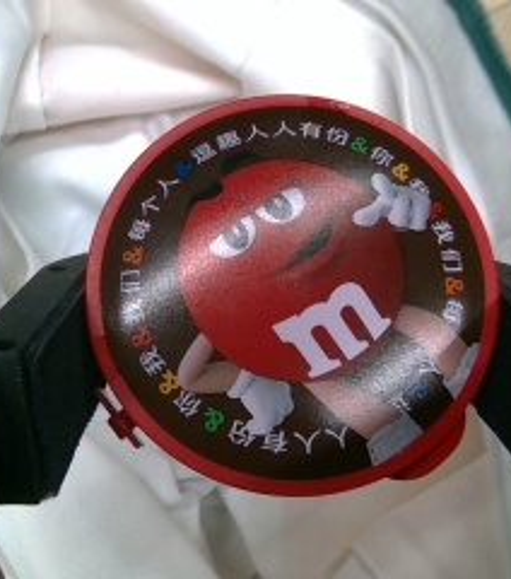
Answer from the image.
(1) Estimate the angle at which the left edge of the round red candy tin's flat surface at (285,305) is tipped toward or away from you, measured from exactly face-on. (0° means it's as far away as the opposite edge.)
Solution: 5 deg toward.
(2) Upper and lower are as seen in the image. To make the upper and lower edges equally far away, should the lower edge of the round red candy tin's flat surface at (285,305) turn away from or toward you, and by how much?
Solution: Turn it 7 deg away from me.
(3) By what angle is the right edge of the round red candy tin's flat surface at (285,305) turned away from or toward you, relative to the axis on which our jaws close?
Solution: 1 deg away.
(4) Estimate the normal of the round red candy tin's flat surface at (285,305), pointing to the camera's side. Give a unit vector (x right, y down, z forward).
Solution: (0.03, -0.15, -0.99)
